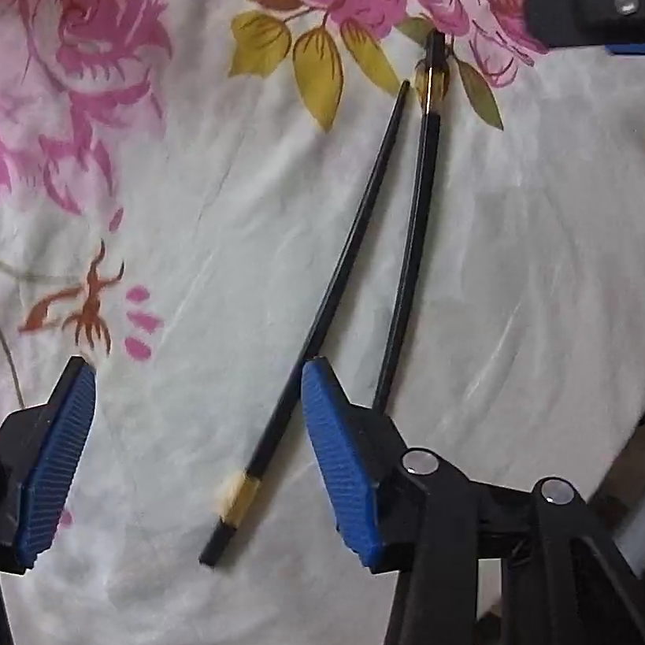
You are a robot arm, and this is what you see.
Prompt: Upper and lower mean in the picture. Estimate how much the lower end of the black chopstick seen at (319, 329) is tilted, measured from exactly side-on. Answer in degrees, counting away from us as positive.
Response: -4

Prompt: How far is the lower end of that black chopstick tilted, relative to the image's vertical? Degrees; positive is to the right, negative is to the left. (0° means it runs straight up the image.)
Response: -23

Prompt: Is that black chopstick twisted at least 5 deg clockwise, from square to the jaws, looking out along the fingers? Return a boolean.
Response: true

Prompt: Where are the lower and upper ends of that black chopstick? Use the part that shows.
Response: (205, 565) and (407, 82)

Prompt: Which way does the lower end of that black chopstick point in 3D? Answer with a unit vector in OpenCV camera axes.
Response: x=-0.38, y=0.92, z=-0.06

